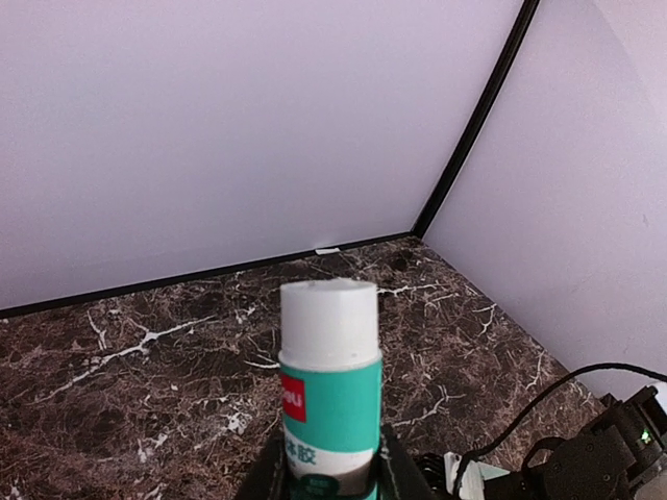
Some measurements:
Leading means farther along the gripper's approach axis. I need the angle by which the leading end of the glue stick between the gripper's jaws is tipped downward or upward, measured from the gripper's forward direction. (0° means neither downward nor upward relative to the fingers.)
66 degrees up
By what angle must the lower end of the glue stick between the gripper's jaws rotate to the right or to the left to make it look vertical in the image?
turn it 1 degree left
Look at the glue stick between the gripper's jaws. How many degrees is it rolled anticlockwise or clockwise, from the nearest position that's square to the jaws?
0 degrees
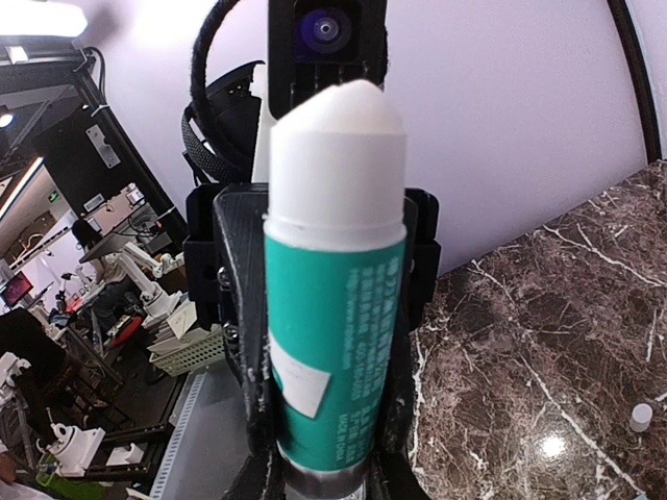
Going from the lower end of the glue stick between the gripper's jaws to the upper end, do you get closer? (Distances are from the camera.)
yes
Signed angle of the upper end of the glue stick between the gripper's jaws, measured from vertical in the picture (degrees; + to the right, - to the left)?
2
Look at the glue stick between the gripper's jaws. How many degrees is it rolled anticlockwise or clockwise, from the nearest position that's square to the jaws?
2 degrees clockwise
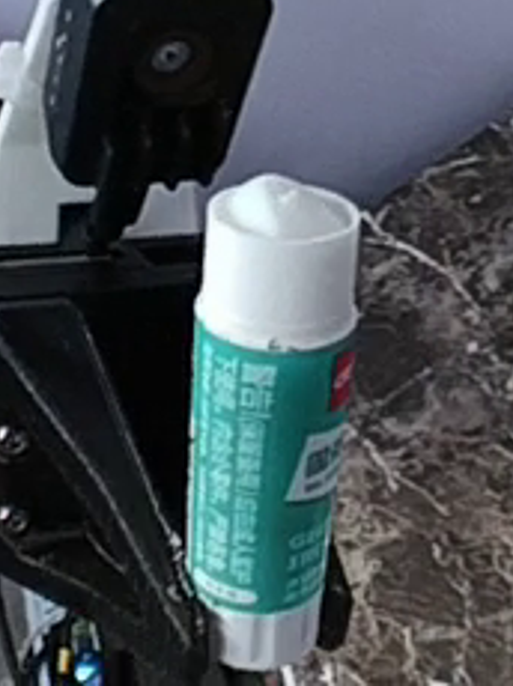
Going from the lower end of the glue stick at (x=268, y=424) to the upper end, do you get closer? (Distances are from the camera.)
yes
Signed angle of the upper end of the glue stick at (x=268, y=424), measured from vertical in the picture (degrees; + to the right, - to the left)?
6
